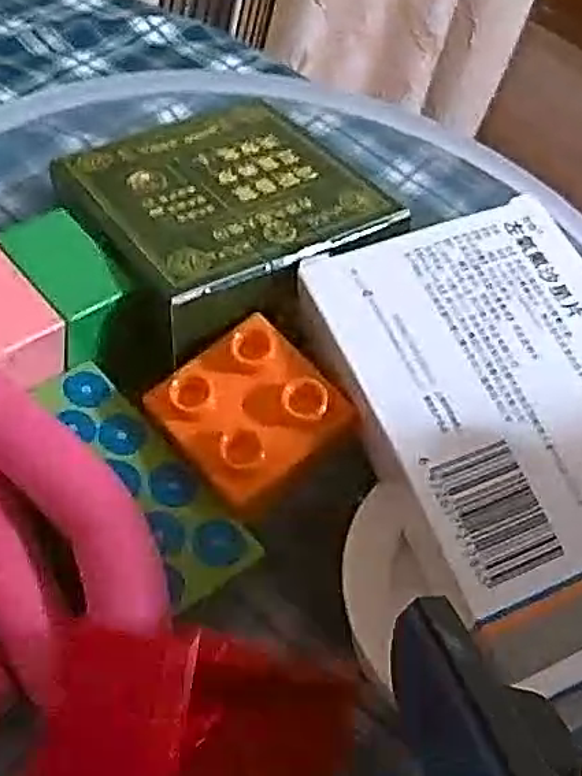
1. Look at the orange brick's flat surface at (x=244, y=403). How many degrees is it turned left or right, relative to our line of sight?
left by 4°
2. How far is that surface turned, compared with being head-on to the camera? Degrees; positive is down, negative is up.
-20
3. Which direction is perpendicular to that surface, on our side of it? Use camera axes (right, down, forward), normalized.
(-0.02, -0.36, -0.93)
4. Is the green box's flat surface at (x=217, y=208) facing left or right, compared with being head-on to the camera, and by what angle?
right by 1°
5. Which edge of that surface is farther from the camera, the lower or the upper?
the upper edge
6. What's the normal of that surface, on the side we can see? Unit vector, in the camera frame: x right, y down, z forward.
(0.08, -0.68, -0.73)
